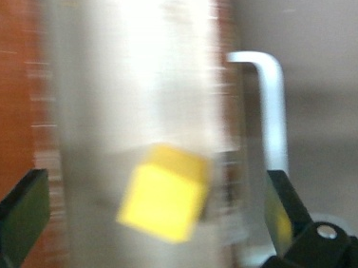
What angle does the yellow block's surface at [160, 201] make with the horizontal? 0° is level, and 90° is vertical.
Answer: 2°
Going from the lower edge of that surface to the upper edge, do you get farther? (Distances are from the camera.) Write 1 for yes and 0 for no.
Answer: 0
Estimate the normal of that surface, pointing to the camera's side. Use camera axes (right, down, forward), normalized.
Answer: x=-0.17, y=0.31, z=-0.93
